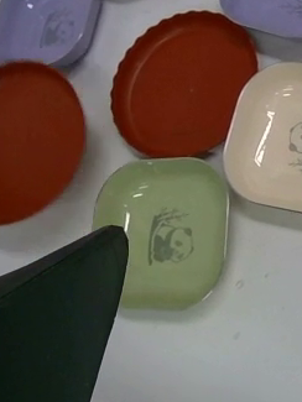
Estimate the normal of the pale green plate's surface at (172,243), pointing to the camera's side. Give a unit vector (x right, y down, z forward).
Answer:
[-0.51, -0.23, -0.83]
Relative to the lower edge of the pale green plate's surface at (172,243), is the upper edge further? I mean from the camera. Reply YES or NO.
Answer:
YES
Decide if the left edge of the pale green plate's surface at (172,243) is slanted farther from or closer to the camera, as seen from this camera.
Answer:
farther
